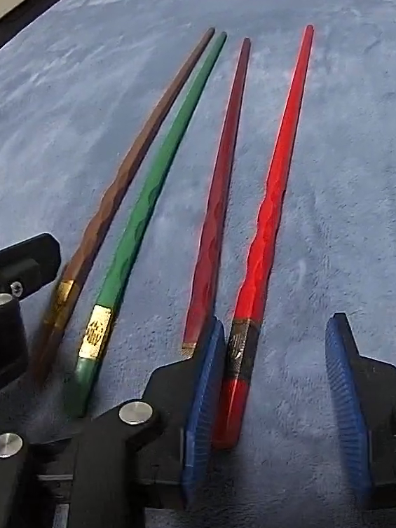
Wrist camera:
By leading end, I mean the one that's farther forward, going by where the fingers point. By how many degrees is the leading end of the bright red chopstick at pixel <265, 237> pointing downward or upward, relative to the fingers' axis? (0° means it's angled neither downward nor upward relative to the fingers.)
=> 36 deg up
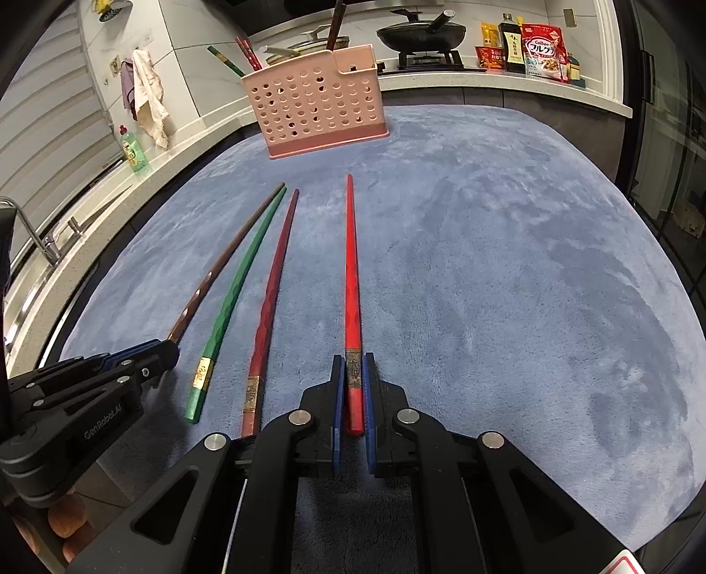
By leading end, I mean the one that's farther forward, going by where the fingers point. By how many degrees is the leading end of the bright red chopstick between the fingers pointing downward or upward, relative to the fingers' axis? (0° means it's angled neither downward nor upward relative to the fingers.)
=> 33 deg up
